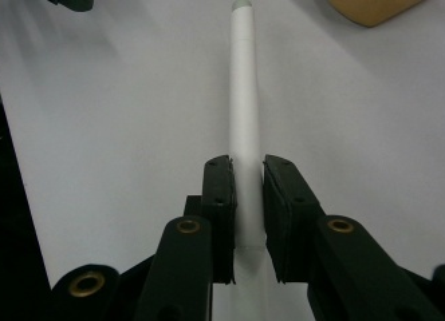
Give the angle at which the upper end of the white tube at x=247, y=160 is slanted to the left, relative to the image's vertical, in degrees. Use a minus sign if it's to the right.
2
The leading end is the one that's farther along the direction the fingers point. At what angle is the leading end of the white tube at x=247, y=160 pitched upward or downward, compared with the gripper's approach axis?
Up by 51°.
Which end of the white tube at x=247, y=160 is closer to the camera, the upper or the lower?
Lower.
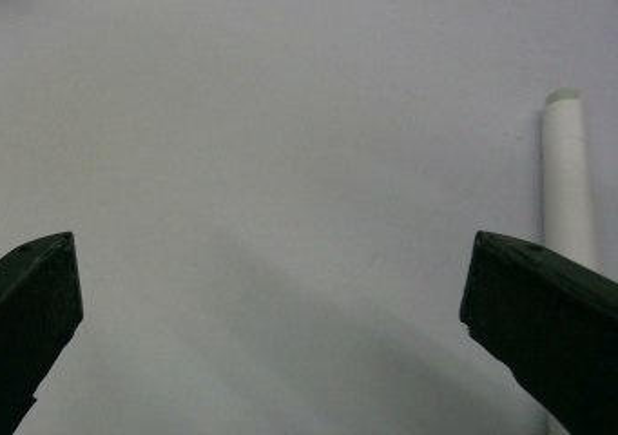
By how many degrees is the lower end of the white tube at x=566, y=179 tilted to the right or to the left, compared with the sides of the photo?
Right by 3°.
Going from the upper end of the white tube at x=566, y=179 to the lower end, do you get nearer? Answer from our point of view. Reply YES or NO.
YES
